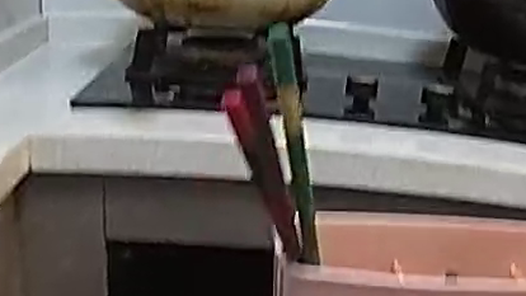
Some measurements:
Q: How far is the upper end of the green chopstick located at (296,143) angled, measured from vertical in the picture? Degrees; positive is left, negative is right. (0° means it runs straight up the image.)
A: 8
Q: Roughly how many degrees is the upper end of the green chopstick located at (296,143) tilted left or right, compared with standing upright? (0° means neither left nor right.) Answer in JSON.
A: {"direction": "left", "degrees": 10}
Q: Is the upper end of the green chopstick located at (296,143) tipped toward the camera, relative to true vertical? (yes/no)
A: yes
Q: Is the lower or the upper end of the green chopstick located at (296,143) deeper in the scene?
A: lower
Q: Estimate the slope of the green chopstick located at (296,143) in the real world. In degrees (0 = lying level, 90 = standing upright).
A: 75°
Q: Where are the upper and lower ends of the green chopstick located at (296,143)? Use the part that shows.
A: (278,24) and (311,264)
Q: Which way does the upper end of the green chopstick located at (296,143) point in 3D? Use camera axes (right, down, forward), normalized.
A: (-0.14, -0.88, -0.45)
